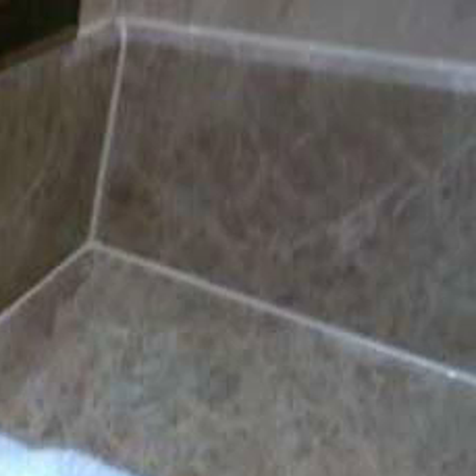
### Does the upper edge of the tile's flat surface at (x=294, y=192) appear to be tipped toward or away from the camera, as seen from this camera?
Toward.

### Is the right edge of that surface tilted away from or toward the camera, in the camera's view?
Toward.

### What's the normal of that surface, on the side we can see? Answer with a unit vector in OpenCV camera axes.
[-0.22, 0.20, -0.96]

